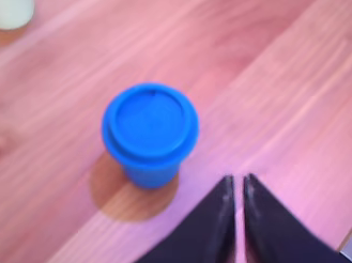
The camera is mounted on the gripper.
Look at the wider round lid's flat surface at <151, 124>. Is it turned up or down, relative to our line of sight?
up
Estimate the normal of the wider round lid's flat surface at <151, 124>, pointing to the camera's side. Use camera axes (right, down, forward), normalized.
(0.03, -0.48, -0.88)
